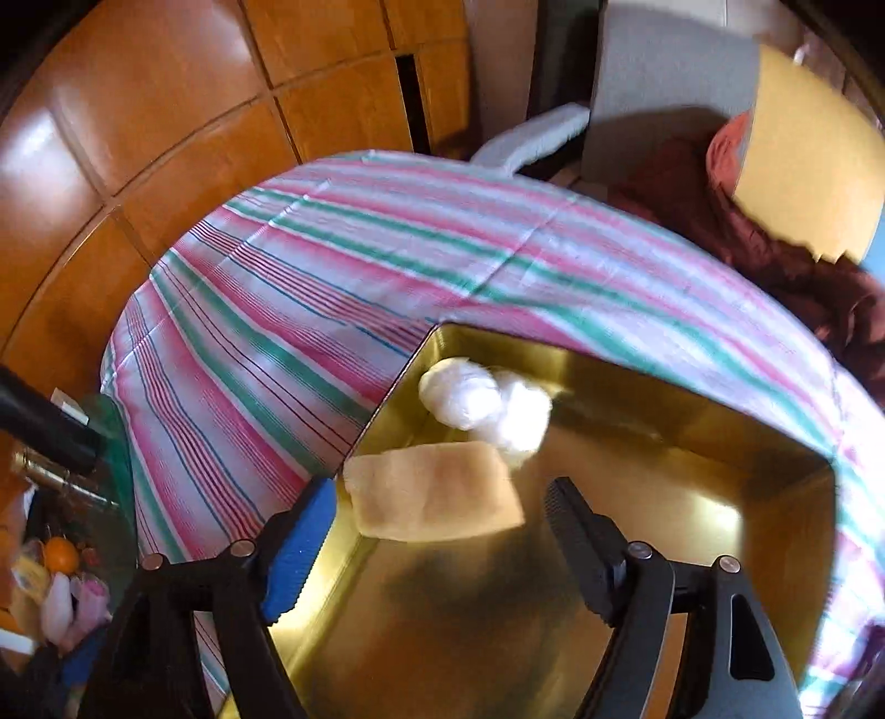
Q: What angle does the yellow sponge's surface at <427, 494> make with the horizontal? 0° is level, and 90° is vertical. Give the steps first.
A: Normal (right, down, forward): (-0.10, -0.34, -0.93)
Up: (-0.14, -0.56, -0.82)
Result: 14 degrees
